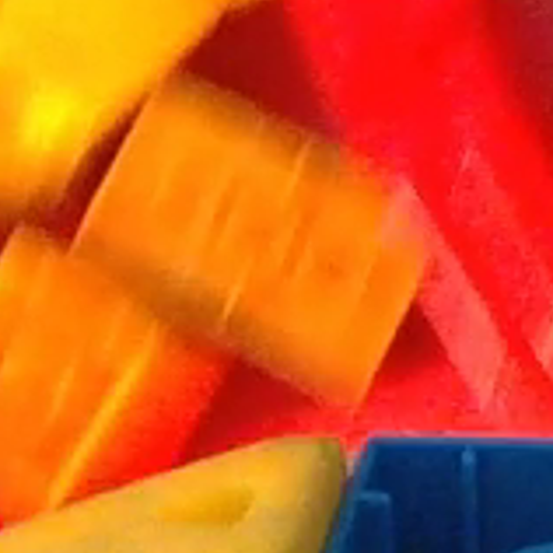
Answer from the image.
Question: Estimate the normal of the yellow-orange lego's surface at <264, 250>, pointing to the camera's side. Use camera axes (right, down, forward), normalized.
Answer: (-0.41, -0.10, -0.91)

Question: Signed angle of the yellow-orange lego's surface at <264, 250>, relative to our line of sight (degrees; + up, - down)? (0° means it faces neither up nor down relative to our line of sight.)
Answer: 7

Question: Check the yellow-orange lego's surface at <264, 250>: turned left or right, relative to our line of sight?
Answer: Left

